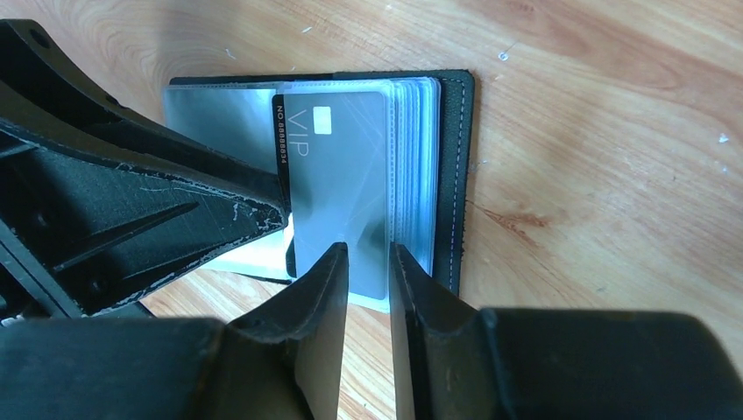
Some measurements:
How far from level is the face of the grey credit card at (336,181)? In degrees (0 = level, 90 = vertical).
3°
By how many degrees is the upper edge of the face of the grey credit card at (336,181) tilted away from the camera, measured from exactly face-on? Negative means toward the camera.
-15
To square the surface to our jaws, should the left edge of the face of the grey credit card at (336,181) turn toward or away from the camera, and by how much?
Turn it 28° toward the camera
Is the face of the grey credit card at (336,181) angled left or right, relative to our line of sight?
Left
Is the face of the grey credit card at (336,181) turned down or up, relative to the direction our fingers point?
Up
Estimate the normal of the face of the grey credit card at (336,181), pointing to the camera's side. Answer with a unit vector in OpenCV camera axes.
(-0.48, 0.28, -0.83)
